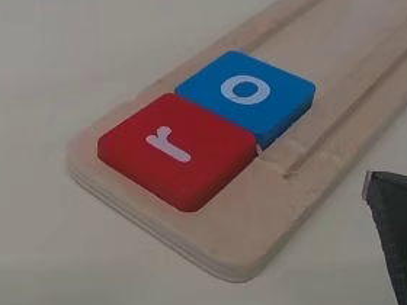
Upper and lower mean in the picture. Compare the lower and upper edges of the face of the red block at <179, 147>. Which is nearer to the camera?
Lower
